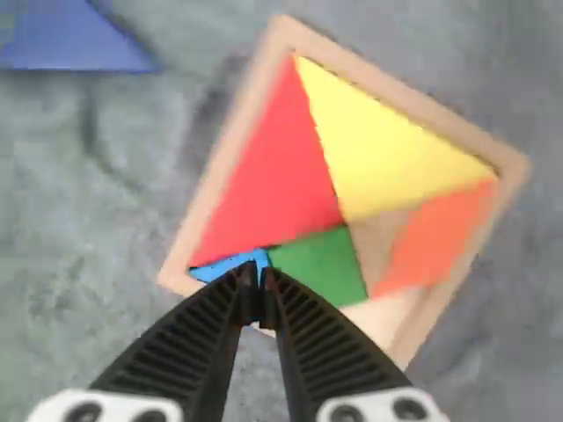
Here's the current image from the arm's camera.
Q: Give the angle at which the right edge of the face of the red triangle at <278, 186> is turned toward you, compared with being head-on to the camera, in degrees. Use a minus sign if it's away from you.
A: 0
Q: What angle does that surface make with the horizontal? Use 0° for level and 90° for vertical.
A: 2°
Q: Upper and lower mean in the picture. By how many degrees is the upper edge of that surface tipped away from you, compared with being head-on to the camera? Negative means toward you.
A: -6
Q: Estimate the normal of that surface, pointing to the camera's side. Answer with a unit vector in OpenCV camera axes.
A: [0.02, 0.17, -0.99]
